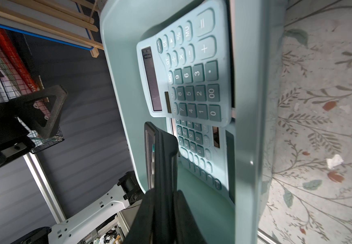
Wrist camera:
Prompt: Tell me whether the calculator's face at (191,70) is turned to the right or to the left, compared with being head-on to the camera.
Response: To the left.

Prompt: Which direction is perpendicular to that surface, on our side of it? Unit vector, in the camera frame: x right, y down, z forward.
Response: (-0.73, 0.32, -0.60)

